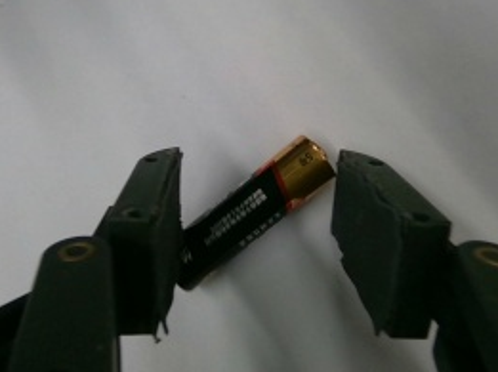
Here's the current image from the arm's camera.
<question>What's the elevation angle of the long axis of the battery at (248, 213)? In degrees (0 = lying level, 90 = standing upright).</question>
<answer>2 degrees</answer>
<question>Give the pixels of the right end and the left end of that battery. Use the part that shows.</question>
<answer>(321, 149) and (173, 277)</answer>
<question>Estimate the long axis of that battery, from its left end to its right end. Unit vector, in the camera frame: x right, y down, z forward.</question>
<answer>(0.75, -0.66, 0.02)</answer>
